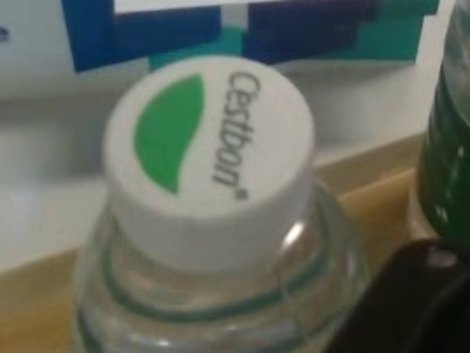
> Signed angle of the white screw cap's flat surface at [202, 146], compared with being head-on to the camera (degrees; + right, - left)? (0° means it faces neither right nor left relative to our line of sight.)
0
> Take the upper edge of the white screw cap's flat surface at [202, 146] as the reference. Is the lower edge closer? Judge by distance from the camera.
yes
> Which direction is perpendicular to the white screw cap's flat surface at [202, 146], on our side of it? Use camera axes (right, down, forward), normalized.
[0.02, -0.50, -0.87]
